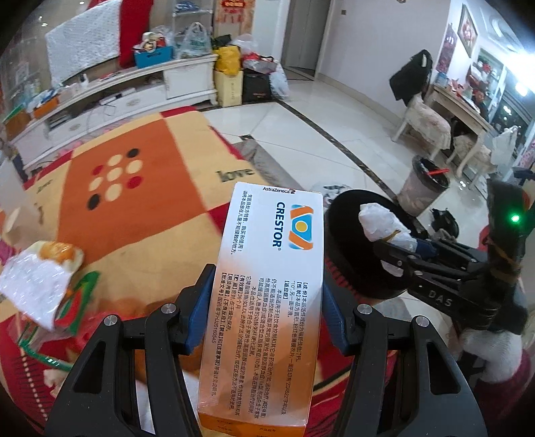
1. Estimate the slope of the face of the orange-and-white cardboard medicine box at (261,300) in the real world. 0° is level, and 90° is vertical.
11°.
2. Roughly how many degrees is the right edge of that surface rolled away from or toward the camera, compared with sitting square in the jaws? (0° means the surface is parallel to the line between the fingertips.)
2° away from the camera.
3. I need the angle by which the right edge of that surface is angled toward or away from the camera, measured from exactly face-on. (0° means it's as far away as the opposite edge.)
1° away from the camera.
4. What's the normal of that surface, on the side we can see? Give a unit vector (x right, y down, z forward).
(0.05, -0.45, -0.89)
